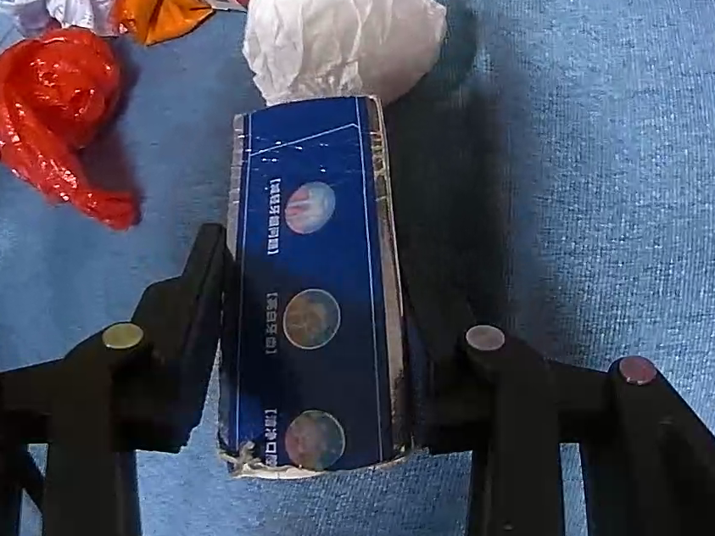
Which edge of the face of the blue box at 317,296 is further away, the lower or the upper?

The upper edge

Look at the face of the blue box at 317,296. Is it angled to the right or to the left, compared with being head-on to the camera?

To the left

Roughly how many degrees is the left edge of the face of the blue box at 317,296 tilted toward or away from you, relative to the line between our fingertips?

Away from me by 17 degrees

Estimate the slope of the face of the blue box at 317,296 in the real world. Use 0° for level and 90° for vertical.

12 degrees

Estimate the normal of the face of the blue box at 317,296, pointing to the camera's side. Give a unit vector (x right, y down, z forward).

[-0.19, -0.31, -0.93]

